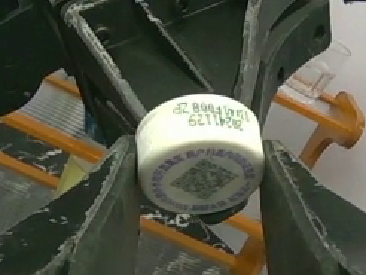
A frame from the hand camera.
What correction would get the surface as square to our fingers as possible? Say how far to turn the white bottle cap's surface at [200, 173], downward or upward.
turn it downward by 5°

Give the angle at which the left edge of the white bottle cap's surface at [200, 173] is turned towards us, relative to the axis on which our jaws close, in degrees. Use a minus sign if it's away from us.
4

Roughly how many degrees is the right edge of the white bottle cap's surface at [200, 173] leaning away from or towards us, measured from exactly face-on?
away from us by 7°

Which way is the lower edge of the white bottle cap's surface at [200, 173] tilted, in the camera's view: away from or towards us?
away from us

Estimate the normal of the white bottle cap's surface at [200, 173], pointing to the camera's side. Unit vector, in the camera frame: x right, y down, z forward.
(0.05, 0.78, -0.63)

